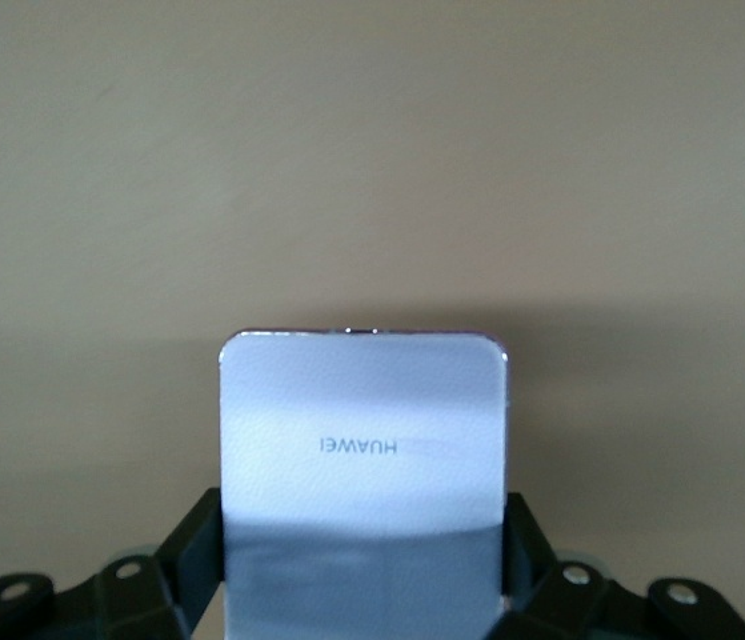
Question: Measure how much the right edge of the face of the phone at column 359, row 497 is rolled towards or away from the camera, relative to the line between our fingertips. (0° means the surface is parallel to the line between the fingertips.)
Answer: 3° towards the camera

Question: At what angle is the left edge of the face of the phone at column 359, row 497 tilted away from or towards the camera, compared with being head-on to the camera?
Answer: 7° away from the camera

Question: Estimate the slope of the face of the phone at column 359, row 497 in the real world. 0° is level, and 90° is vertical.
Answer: 7°

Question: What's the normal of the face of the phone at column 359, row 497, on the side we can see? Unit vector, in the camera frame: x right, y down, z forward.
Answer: (-0.10, 0.03, -0.99)

